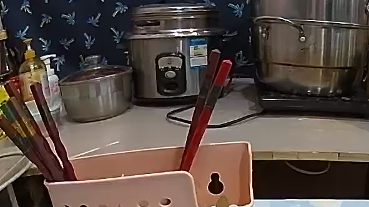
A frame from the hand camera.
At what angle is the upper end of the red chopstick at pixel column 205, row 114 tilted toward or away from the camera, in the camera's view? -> toward the camera by 17 deg
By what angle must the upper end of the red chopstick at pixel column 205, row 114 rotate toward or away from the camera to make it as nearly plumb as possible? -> turn it away from the camera by 4 deg
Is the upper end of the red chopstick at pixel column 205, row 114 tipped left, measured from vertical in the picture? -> no
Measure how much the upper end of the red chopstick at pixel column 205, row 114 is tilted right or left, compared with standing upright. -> right by 25 deg
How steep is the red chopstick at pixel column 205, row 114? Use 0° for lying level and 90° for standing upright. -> 65 deg
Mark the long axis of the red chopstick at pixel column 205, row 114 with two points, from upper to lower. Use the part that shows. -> column 229, row 59 and column 182, row 170
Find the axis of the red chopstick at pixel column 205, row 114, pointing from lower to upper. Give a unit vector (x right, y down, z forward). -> (0.33, -0.90, -0.29)
